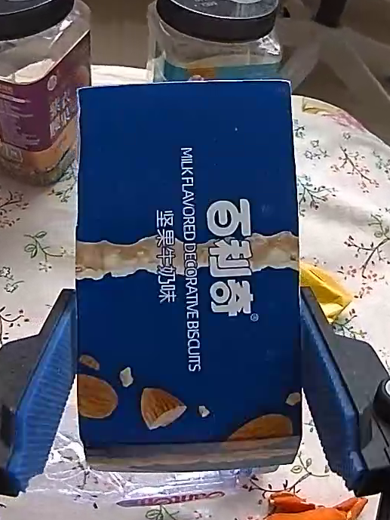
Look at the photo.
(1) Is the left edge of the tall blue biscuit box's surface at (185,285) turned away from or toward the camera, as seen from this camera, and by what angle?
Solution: away from the camera by 1 degree
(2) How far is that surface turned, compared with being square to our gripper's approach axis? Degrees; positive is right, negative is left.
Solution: -2
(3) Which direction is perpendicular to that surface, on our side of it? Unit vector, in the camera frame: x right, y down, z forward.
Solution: (0.01, -0.03, -1.00)
